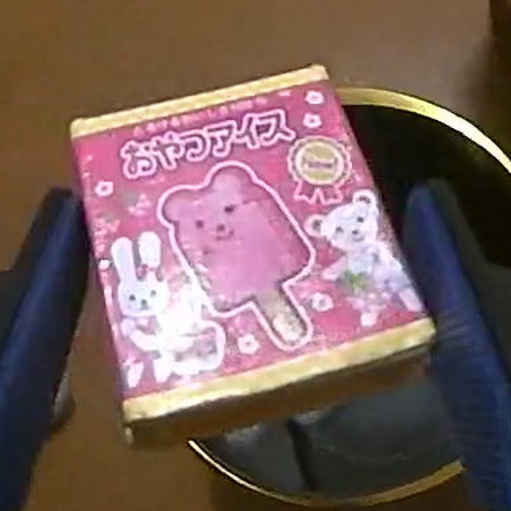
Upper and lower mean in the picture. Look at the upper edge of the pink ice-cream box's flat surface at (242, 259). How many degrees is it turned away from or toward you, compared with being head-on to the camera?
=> 28° away
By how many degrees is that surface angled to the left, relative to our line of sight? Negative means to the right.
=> 2
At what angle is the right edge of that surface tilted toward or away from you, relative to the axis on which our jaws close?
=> 1° toward
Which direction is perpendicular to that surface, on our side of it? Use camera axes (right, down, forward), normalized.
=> [-0.01, -0.47, -0.88]
